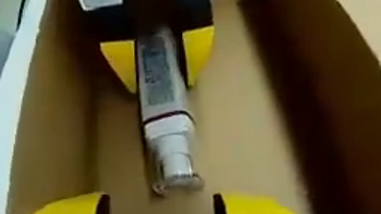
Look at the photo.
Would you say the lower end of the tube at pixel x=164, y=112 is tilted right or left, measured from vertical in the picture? right
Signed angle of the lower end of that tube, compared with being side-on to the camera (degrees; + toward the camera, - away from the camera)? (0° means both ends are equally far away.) 28
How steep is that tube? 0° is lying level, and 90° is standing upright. 6 deg
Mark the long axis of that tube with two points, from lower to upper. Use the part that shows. x=179, y=193 and x=150, y=30
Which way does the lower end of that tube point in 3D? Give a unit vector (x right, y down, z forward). [0.20, 0.87, -0.44]
